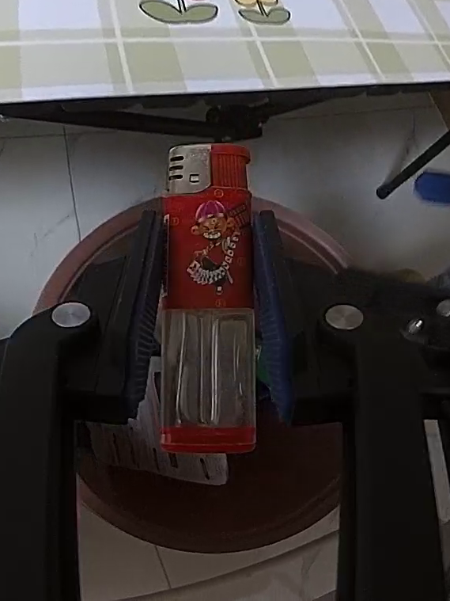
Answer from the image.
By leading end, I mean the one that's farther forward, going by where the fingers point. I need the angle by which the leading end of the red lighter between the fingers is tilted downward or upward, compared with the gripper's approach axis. Upward by 43 degrees.
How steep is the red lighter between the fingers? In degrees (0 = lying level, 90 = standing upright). 3 degrees.
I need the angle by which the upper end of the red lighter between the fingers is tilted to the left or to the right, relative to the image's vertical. To the left by 2 degrees.
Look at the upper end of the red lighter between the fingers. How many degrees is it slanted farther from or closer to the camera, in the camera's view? Farther from the camera by 9 degrees.
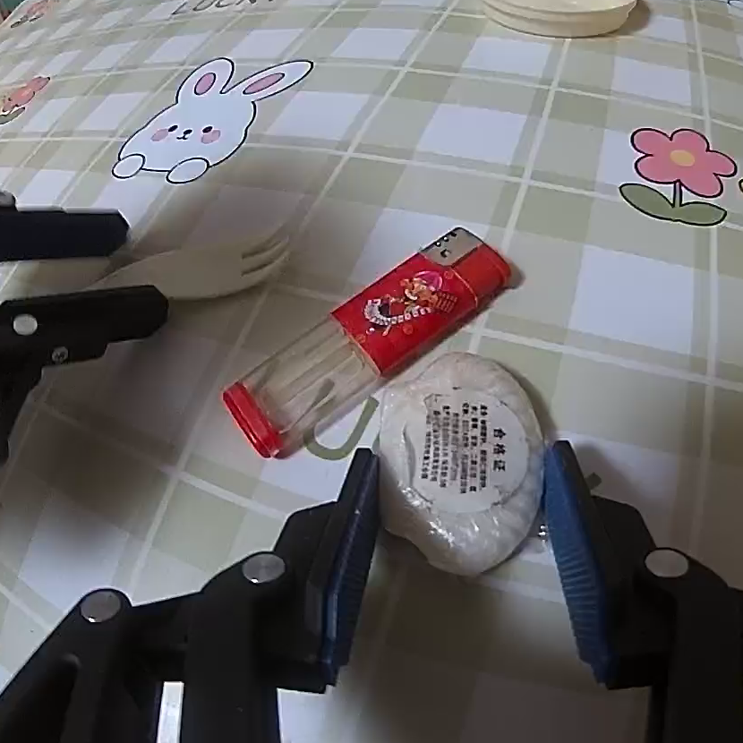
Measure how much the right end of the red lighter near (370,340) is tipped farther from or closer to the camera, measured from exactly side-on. Farther from the camera by 7 degrees.
